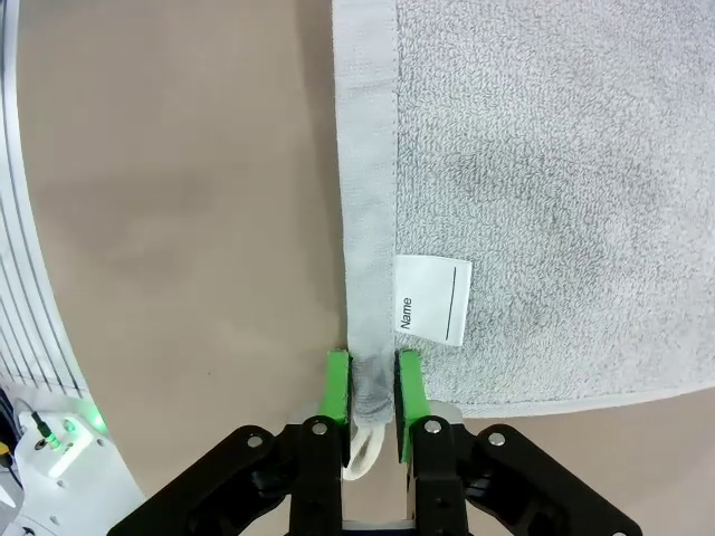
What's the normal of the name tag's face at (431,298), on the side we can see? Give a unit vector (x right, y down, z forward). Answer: x=-0.09, y=0.31, z=-0.95
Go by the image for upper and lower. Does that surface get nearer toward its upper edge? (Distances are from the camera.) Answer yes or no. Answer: Yes.
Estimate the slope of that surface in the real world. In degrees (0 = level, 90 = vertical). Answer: 4 deg.
